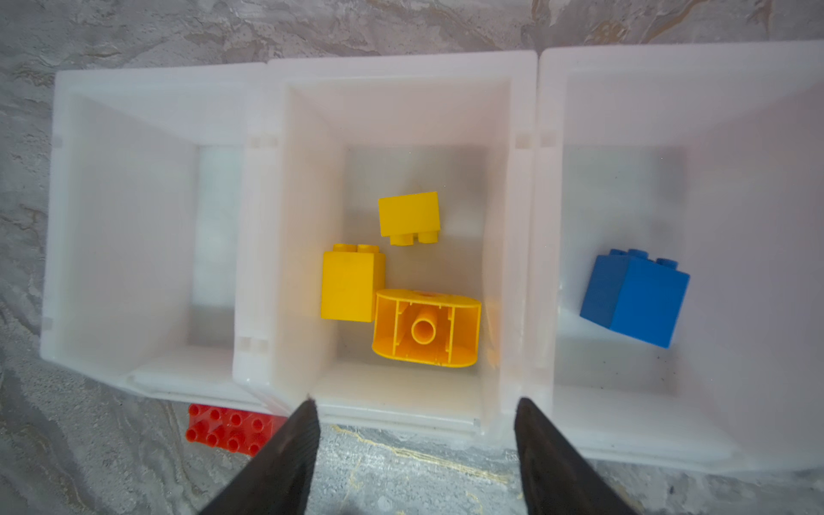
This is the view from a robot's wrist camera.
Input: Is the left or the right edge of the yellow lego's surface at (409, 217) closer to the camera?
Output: right
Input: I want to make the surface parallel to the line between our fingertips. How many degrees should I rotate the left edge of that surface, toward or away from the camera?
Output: turn it 8 degrees toward the camera
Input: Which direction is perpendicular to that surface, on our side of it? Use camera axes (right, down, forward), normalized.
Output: x=-0.14, y=0.03, z=-0.99
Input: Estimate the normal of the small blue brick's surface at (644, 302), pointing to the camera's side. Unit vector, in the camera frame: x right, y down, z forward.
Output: x=-0.12, y=0.02, z=-0.99
